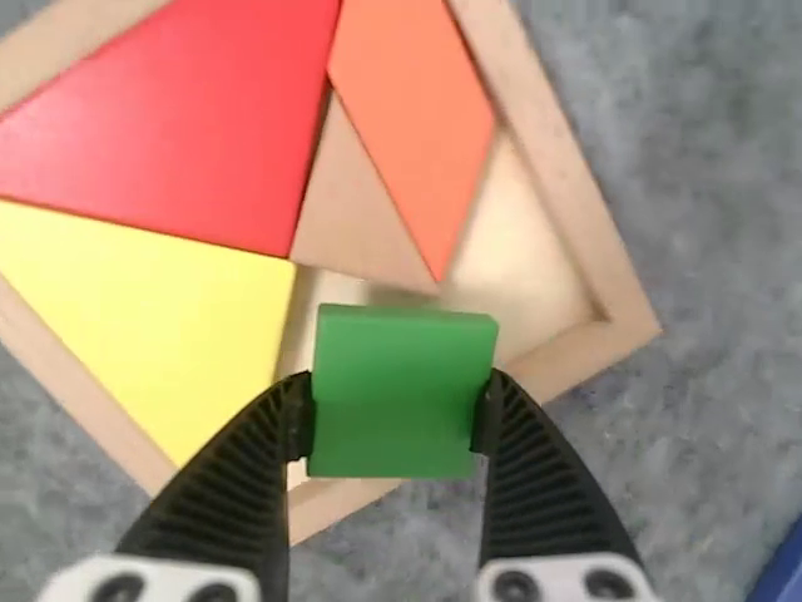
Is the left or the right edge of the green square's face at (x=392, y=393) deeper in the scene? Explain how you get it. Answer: Normal (right, down, forward): (0.15, 0.33, -0.93)
Result: The right edge.
